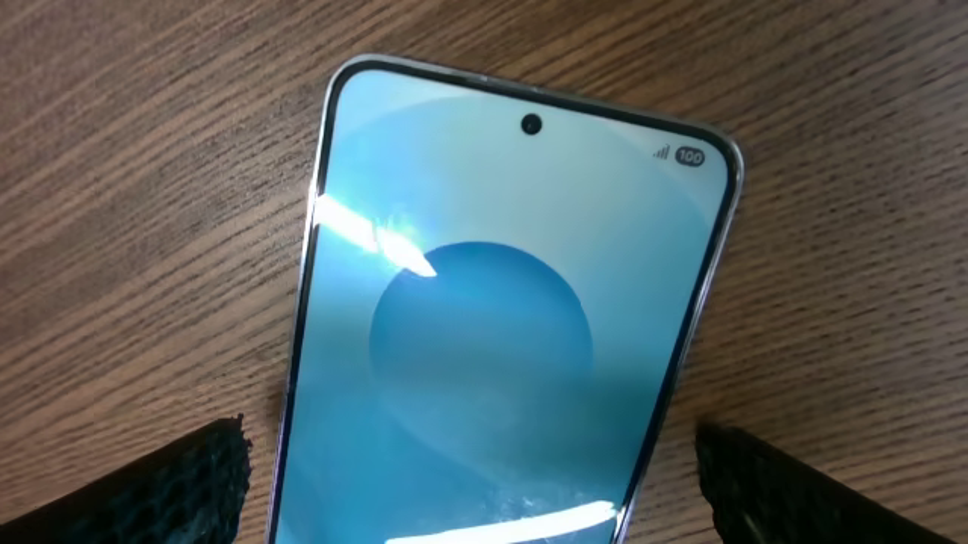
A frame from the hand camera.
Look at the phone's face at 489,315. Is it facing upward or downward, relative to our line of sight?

down

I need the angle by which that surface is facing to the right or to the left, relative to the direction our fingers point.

left by 4 degrees

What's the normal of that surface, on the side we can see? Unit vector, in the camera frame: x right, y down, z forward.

x=-0.07, y=0.19, z=-0.98

